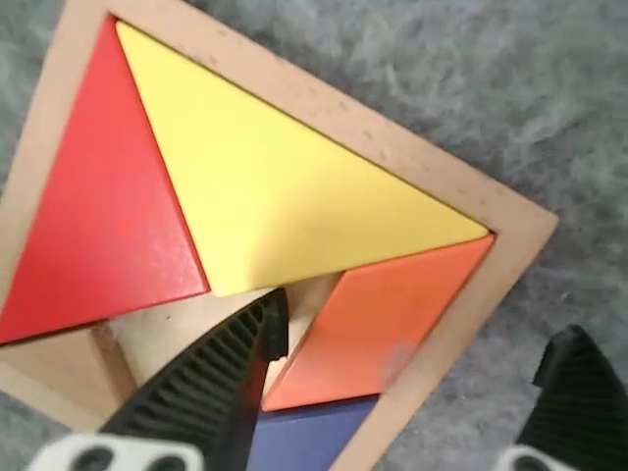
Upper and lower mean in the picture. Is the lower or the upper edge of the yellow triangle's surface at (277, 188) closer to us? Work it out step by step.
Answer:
Normal (right, down, forward): x=-0.13, y=0.26, z=-0.96
Result: The upper edge.
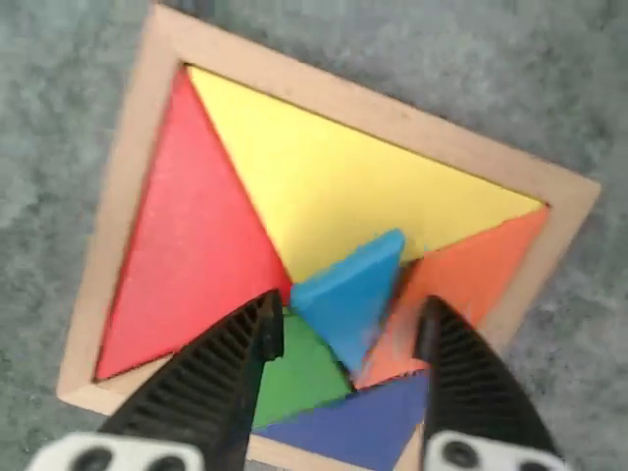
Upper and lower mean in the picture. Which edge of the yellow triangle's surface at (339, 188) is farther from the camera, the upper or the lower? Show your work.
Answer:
Normal (right, down, forward): x=-0.05, y=0.34, z=-0.94
Result: The lower edge.
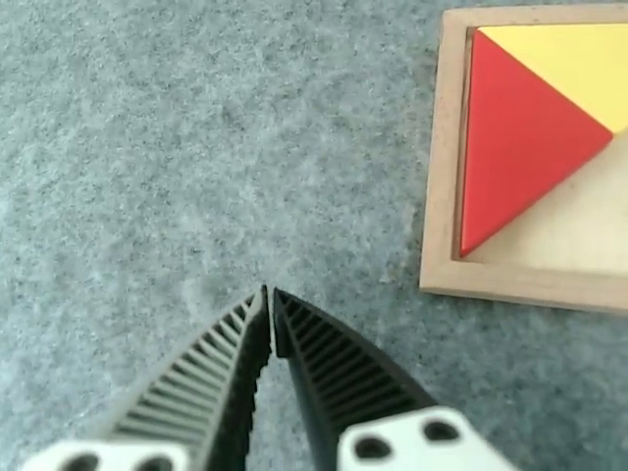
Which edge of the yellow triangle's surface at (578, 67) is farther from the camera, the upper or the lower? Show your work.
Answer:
Normal (right, down, forward): x=-0.20, y=-0.30, z=-0.93
Result: The upper edge.
